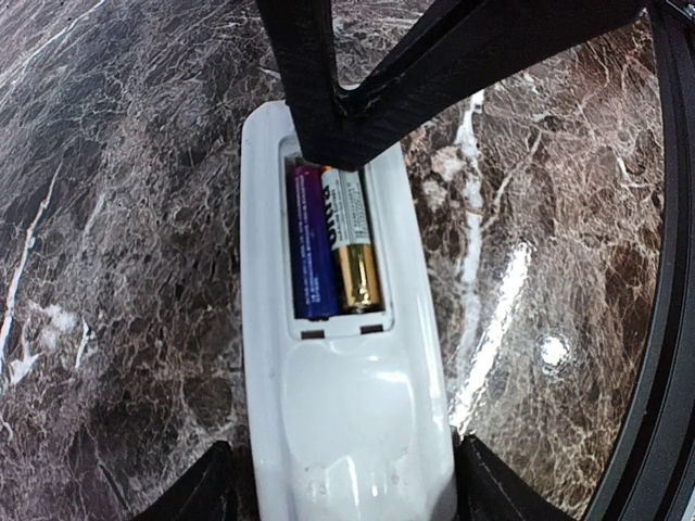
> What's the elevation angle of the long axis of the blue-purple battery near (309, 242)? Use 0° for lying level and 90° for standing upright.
1 deg
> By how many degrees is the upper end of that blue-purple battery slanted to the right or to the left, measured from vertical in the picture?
6 deg to the left
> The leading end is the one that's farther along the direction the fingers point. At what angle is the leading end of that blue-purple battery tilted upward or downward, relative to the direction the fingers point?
49 deg upward
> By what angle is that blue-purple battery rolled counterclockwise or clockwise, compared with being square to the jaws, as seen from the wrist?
8 deg counterclockwise
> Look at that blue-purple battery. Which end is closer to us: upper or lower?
the lower end
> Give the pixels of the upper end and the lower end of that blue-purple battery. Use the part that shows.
(301, 166) and (317, 318)
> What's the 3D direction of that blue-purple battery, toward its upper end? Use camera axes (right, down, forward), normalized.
x=-0.13, y=-0.95, z=0.30
